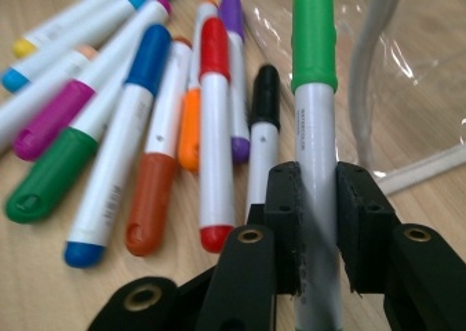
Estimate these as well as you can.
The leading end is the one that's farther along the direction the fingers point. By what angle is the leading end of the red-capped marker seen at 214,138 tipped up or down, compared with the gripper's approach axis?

up by 50°

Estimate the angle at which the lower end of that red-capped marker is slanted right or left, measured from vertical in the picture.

right by 1°

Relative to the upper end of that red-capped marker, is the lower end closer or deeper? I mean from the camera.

closer

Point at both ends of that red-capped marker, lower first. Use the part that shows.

216,251 and 213,18

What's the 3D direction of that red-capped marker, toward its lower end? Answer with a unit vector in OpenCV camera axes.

x=0.03, y=0.92, z=-0.38

